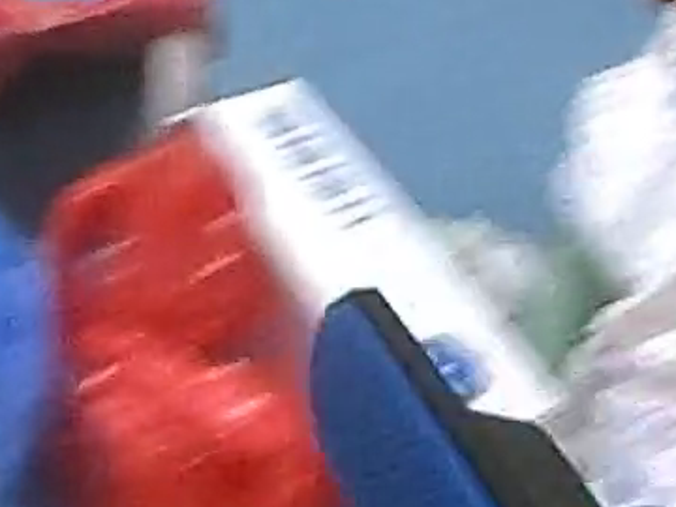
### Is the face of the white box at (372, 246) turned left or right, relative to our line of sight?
Right

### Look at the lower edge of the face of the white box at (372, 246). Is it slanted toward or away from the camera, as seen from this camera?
Toward

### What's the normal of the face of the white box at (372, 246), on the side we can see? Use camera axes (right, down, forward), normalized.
x=0.21, y=-0.69, z=-0.69

